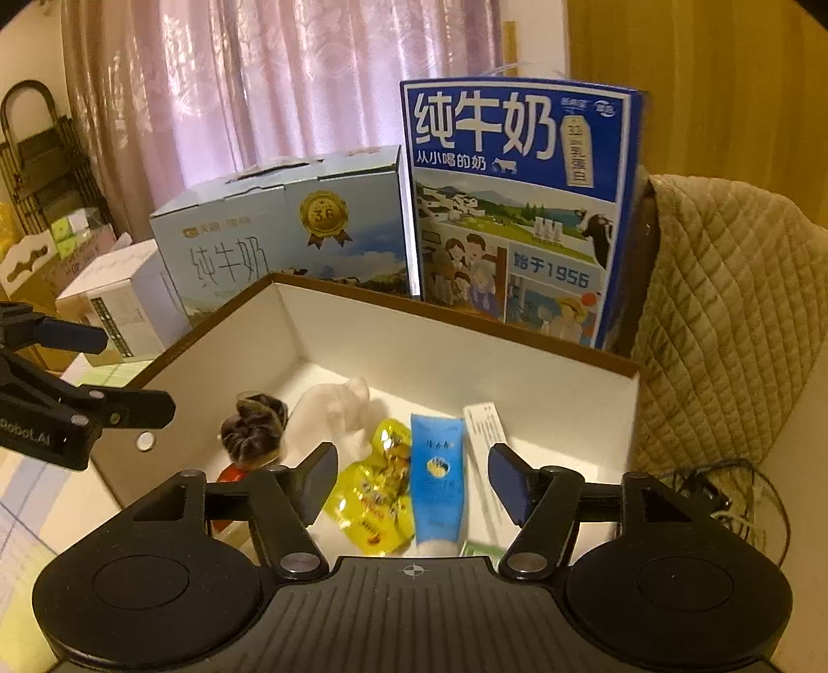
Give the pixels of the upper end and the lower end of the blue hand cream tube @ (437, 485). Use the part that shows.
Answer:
(434, 413) and (439, 556)
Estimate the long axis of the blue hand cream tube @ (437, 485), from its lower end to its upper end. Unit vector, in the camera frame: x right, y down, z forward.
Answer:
[0.01, -0.62, 0.78]
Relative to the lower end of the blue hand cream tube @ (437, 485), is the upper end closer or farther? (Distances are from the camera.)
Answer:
Farther.
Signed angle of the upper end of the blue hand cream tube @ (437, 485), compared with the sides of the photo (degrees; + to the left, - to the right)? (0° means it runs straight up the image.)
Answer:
2
